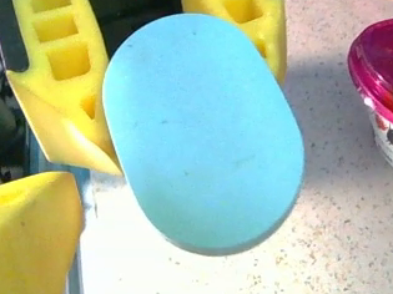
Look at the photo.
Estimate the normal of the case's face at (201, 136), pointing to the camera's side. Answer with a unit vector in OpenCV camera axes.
(-0.06, -0.27, -0.96)
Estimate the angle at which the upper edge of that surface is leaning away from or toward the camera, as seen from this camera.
Away by 17°
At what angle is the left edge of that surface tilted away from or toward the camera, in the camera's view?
Away by 3°
